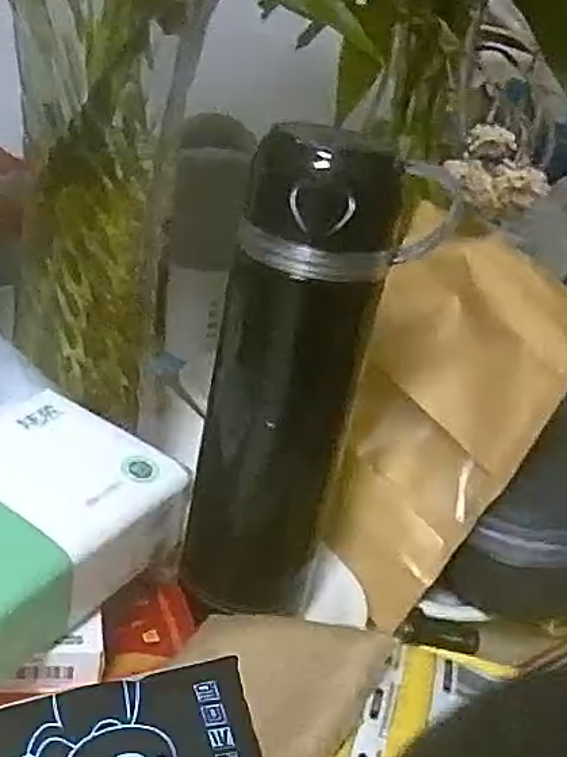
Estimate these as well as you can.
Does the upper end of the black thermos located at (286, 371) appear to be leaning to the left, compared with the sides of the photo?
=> No.
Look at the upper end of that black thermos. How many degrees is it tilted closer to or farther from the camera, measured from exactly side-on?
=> 25° closer.
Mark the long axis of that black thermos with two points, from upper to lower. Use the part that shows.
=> (331, 127) and (237, 618)
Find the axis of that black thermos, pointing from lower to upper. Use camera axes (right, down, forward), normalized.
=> (0.17, -0.90, -0.41)
